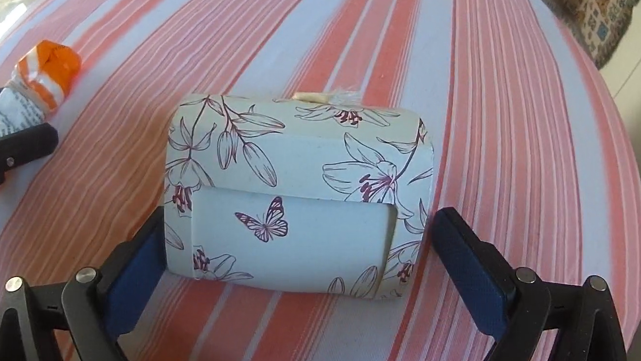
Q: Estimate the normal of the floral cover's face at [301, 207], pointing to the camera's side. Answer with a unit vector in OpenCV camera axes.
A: [0.05, 0.23, -0.97]
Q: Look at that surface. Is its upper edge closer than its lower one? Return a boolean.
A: True
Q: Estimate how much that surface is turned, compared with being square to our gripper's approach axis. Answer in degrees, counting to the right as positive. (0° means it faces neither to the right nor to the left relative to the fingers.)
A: -1
